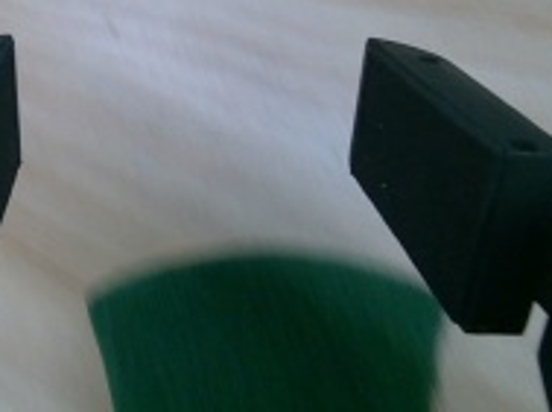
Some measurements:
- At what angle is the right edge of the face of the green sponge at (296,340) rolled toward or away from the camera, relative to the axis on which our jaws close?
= 3° toward
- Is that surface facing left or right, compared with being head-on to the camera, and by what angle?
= 10° right
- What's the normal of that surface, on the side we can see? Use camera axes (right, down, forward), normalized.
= (0.15, -0.20, -0.97)
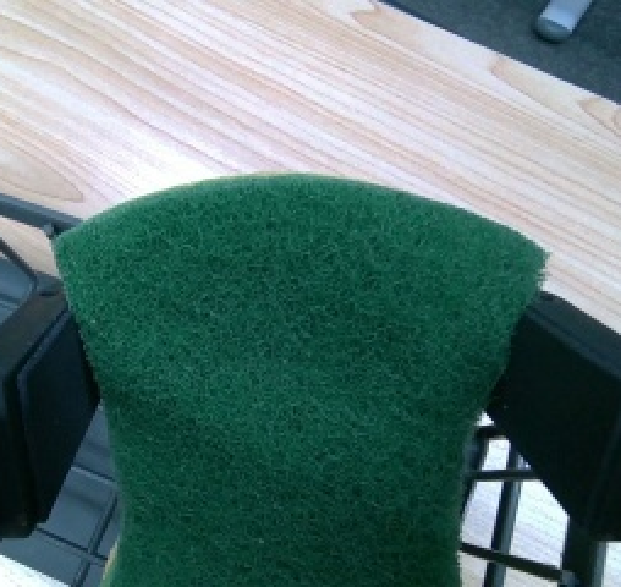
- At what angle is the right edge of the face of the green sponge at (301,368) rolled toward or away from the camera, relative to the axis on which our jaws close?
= 1° toward
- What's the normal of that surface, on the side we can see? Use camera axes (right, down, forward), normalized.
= (0.11, 0.07, -0.99)
